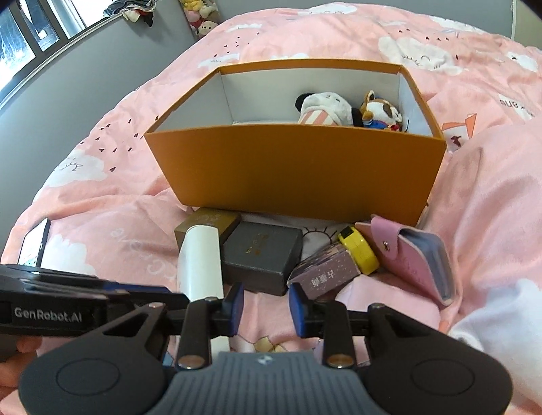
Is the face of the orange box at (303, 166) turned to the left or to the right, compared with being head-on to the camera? Left
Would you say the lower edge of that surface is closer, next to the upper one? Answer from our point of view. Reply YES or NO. NO
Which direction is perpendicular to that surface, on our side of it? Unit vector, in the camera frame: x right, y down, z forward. x=-0.24, y=0.75, z=-0.62
